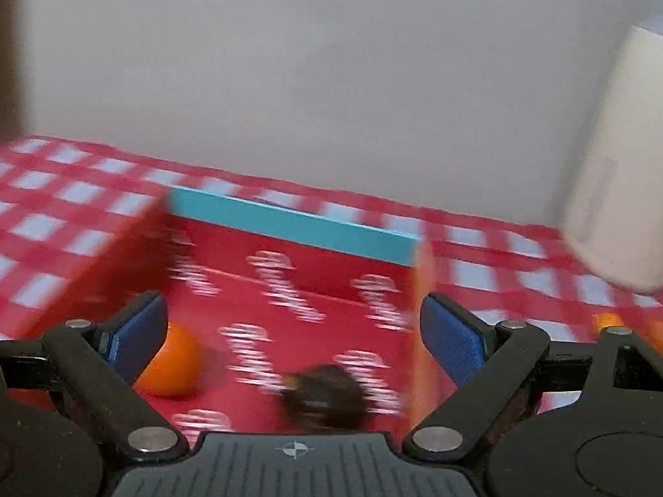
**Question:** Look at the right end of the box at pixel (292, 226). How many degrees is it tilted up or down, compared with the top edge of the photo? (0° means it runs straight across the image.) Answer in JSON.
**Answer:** {"direction": "down", "degrees": 13}

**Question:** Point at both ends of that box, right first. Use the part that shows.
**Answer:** (415, 254) and (169, 196)

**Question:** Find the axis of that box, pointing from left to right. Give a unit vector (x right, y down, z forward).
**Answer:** [0.97, 0.23, -0.05]

